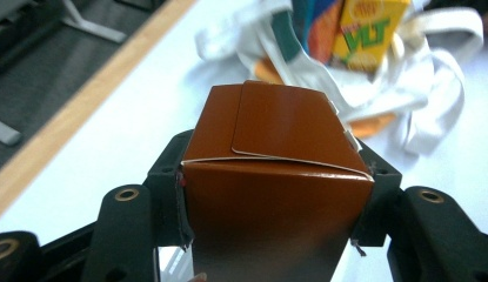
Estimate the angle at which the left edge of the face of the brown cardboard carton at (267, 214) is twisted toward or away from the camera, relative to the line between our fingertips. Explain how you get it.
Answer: Normal (right, down, forward): [-0.03, 0.49, -0.87]
Line between the fingertips: [1.00, 0.00, 0.02]
Result: away from the camera by 3°
